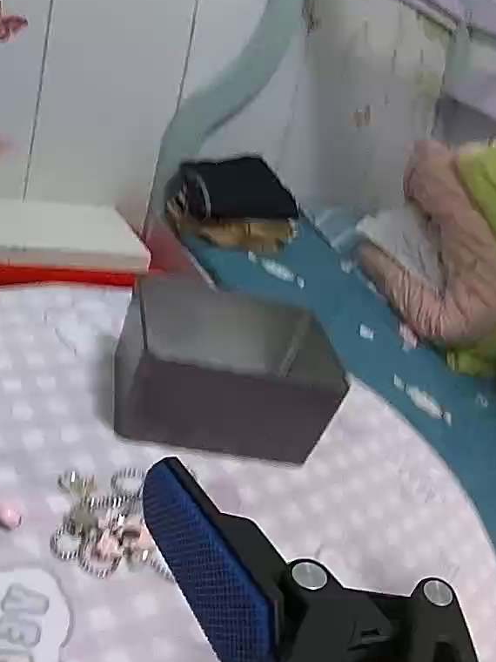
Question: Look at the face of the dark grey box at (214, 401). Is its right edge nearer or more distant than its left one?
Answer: More distant.

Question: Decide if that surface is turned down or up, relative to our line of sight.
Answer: Down.

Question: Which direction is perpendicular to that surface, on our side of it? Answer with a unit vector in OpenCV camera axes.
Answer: x=0.22, y=0.55, z=-0.80

